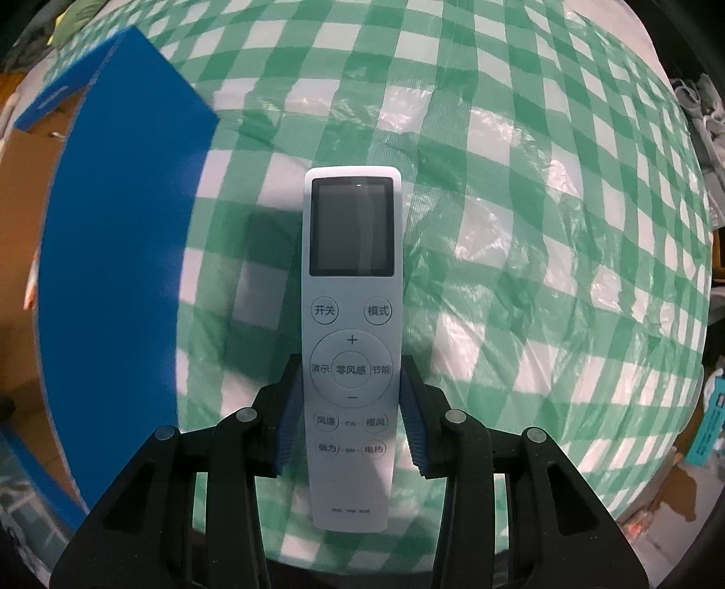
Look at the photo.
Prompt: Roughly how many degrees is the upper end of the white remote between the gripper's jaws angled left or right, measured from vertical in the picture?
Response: 0°.

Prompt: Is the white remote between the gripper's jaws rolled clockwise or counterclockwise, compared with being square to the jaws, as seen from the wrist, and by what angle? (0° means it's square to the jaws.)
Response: 0°.

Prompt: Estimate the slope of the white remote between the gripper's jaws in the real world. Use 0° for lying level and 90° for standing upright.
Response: 1°.

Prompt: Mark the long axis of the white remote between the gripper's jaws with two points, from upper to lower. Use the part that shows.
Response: <351, 165> and <348, 532>

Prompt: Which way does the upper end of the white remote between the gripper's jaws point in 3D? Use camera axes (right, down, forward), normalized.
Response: [0.01, -1.00, -0.06]

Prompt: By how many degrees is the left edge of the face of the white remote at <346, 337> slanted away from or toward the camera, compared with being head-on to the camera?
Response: Away by 6°.

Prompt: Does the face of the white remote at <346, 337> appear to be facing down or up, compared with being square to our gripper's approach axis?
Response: Up.

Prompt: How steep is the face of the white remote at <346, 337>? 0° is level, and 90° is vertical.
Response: 1°.

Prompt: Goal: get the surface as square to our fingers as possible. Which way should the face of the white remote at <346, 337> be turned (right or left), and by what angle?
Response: Turn it right by 5°.

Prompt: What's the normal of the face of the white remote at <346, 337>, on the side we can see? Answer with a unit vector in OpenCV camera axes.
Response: [-0.04, 0.05, -1.00]

